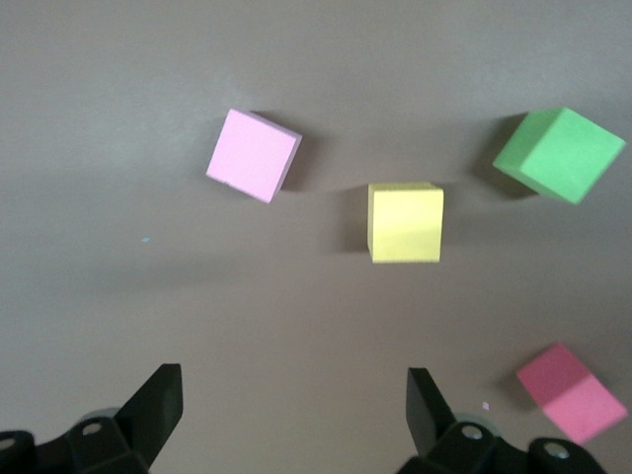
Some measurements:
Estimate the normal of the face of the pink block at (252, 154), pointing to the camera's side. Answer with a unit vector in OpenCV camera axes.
x=-0.04, y=0.27, z=-0.96

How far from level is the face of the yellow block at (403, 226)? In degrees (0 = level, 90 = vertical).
1°.

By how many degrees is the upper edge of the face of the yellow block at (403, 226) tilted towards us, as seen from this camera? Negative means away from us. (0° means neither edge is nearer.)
13

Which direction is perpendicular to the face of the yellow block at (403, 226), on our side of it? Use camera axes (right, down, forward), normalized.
x=-0.04, y=0.25, z=-0.97

